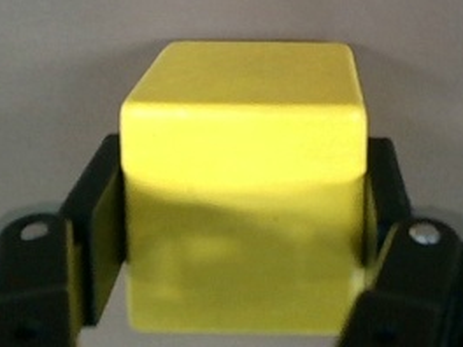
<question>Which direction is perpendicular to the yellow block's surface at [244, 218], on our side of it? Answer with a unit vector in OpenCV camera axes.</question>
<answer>x=-0.12, y=0.43, z=-0.89</answer>
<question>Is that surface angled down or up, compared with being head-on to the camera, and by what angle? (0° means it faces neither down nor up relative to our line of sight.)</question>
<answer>29 deg down</answer>
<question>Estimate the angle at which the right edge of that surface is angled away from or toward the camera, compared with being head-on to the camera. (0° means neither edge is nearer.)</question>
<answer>7 deg toward</answer>
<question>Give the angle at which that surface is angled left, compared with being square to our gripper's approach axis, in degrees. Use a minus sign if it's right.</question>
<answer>2</answer>
